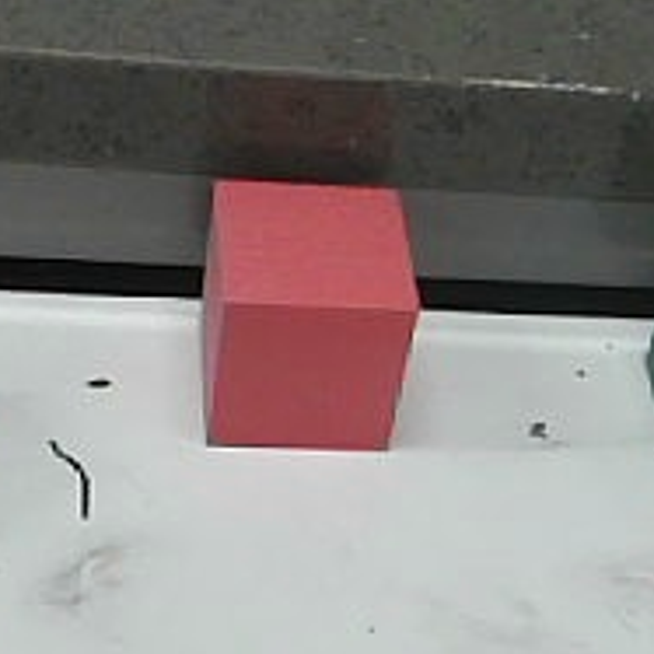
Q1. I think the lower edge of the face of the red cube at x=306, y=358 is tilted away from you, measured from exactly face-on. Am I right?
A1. Yes.

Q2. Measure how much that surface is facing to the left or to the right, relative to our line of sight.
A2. To the right by 5°.

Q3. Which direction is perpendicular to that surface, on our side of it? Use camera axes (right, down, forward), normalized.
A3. [0.08, 0.66, -0.74]

